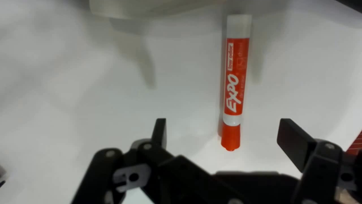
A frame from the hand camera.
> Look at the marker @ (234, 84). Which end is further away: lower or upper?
Lower.
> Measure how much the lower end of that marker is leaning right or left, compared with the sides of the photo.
Left by 5°.
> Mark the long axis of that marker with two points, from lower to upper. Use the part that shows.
(229, 150) and (241, 14)
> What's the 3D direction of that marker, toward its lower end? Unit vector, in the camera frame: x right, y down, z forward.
(0.02, 0.92, 0.40)
